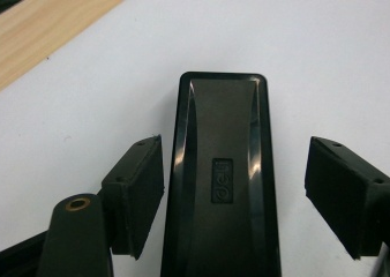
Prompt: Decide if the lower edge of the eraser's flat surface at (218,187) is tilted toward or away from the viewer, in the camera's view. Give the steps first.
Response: Normal (right, down, forward): x=-0.07, y=-0.39, z=-0.92
Result: toward

